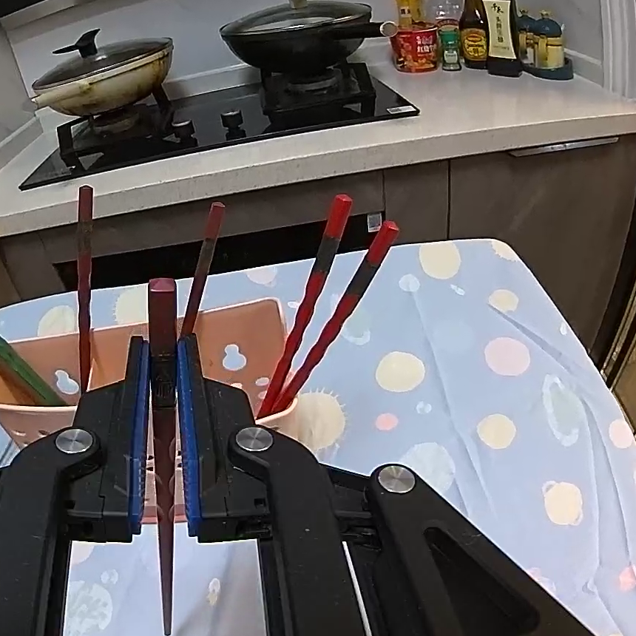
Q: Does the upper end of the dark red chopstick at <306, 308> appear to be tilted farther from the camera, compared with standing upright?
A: yep
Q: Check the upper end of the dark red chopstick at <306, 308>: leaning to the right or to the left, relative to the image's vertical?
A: right
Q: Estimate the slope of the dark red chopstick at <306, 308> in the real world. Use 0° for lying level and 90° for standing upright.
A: 64 degrees
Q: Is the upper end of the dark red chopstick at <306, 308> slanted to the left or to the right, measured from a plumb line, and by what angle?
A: 24 degrees right
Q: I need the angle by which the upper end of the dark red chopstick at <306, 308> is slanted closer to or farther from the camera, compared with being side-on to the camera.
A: 28 degrees closer
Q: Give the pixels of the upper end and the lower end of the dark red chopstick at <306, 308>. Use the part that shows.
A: <345, 195> and <260, 418>
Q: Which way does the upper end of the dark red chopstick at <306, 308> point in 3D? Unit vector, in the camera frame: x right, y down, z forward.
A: [0.33, -0.83, -0.45]
